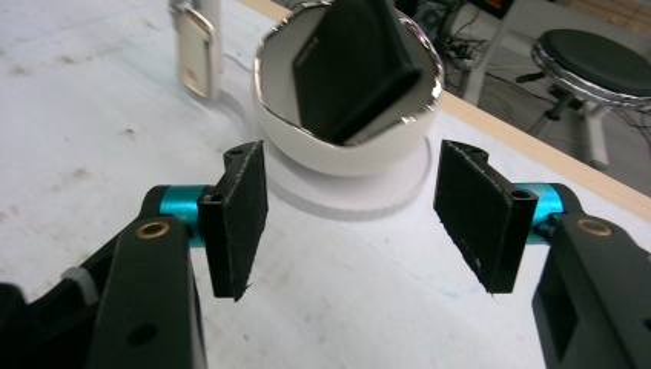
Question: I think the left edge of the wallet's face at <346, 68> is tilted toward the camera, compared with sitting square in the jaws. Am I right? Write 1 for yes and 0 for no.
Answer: 0

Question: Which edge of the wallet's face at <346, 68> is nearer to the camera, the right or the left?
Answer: Right

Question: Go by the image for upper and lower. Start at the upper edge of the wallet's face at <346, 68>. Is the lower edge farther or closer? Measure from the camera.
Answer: Closer

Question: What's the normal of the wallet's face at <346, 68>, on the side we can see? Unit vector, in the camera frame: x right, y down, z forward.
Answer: (-0.84, -0.11, -0.53)

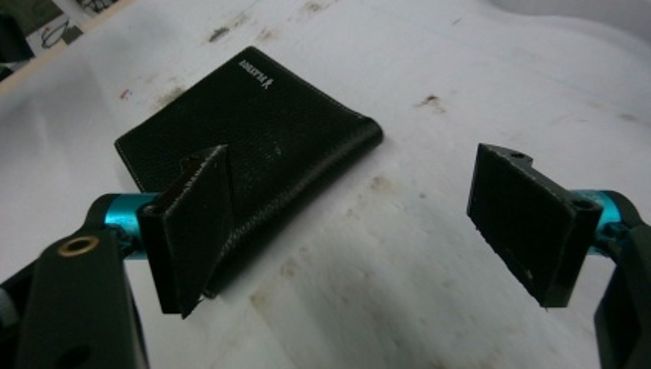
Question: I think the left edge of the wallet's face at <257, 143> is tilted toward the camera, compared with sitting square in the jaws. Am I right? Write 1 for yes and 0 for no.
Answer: 0

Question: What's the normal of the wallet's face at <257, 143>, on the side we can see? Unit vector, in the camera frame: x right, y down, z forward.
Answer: (-0.25, -0.52, -0.82)

